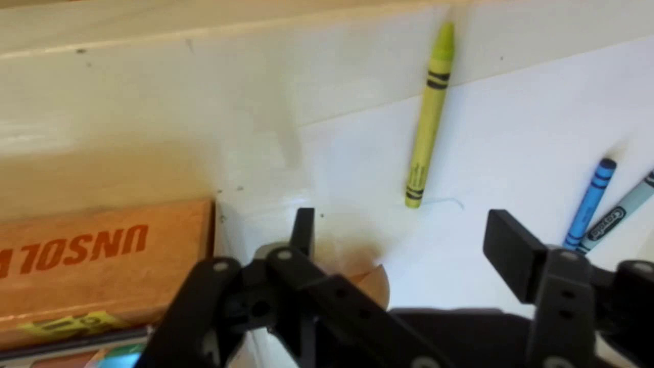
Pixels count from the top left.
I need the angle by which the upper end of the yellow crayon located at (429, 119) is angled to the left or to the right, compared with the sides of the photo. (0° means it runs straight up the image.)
to the right by 11 degrees
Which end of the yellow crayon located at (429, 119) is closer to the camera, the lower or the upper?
the upper end
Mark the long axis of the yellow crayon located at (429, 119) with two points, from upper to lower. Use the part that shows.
(448, 22) and (411, 207)
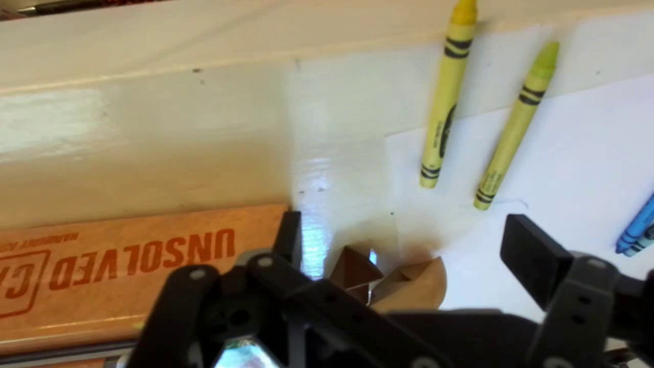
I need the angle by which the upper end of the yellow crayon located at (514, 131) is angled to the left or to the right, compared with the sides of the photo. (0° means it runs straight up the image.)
to the right by 25 degrees
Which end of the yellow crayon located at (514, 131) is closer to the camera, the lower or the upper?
the upper end
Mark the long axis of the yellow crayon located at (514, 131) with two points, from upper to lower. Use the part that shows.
(555, 42) and (478, 209)
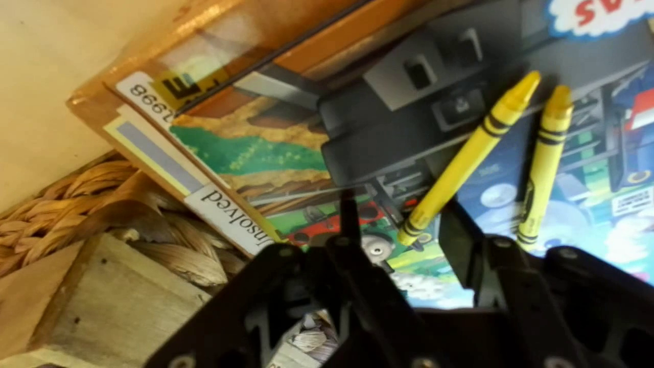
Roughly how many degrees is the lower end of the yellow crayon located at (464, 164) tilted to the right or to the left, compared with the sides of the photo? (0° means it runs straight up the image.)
to the left by 38 degrees
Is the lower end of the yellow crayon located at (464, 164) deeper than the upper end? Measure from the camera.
yes
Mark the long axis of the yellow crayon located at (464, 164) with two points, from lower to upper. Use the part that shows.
(401, 244) and (537, 72)
